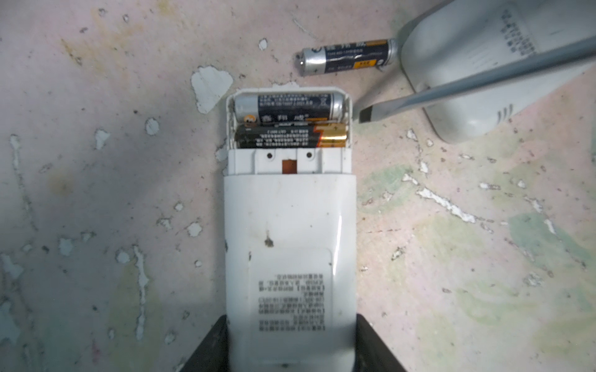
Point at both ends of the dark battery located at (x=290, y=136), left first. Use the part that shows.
(x=234, y=137) and (x=347, y=134)
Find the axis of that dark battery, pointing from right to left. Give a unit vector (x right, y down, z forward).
x=-1.00, y=0.02, z=-0.02
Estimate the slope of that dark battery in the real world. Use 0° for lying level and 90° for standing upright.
4°
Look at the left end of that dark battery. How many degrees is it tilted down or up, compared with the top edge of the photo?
1° down
